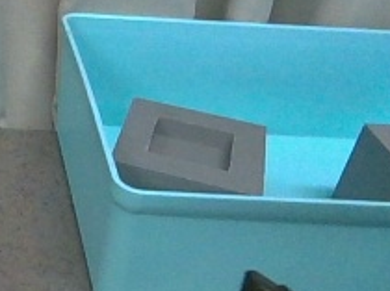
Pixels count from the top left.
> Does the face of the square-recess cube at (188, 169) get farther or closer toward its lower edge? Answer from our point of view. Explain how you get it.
Normal (right, down, forward): [0.27, -0.83, -0.48]
Result: Closer
